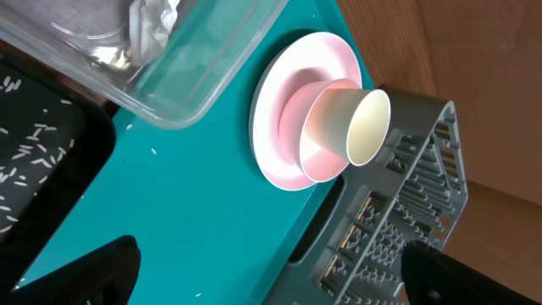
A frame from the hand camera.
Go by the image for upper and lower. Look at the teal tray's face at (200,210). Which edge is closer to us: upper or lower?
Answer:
upper
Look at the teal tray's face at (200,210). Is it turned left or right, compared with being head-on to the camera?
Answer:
right
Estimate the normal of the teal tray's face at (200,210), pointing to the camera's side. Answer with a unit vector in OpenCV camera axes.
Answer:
[0.65, 0.32, -0.70]
